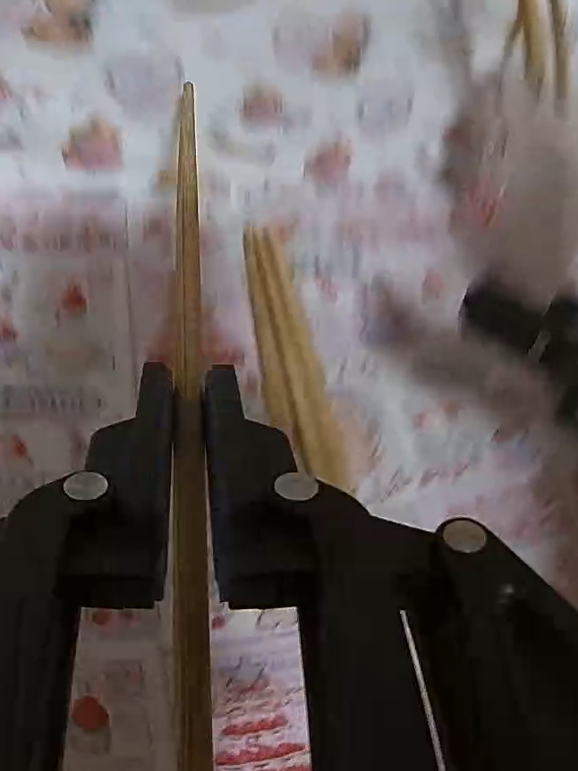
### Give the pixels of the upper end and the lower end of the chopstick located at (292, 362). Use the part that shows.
(253, 227) and (327, 497)

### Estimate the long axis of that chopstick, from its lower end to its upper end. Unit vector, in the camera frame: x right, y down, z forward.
(-0.23, -0.86, 0.45)

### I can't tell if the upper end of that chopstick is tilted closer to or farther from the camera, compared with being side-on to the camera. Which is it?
Farther from the camera

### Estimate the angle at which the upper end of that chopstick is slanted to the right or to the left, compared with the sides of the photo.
To the left by 15°

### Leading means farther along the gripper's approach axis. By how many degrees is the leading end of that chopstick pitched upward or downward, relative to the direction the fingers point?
Upward by 30°

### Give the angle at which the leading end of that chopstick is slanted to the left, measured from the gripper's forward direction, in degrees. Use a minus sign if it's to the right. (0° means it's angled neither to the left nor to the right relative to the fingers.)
7

